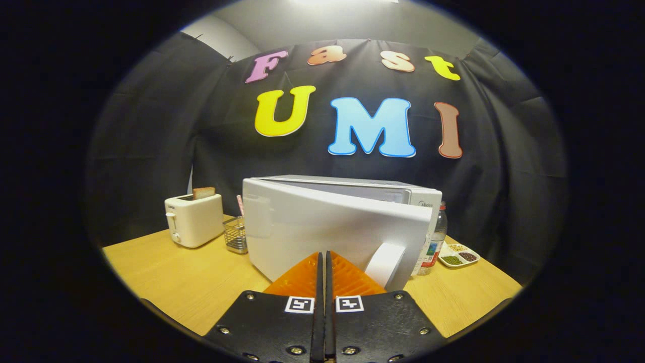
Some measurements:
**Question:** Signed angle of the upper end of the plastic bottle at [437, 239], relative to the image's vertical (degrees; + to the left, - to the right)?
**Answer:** -17

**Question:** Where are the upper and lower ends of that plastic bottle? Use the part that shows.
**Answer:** [445, 201] and [423, 275]

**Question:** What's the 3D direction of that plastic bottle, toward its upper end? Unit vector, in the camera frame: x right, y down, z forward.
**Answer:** x=0.11, y=-0.99, z=0.02

